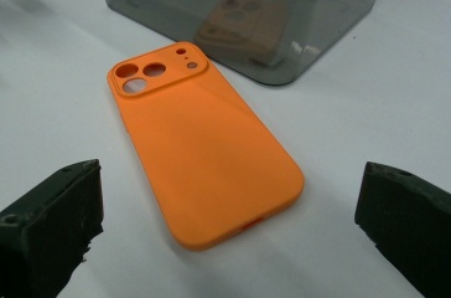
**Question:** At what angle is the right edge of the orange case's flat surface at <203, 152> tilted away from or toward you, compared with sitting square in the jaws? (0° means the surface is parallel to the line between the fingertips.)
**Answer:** toward by 4 degrees

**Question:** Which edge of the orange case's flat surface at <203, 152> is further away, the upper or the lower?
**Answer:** upper

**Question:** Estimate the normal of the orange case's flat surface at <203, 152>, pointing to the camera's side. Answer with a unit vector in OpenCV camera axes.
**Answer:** (0.01, -0.57, -0.82)

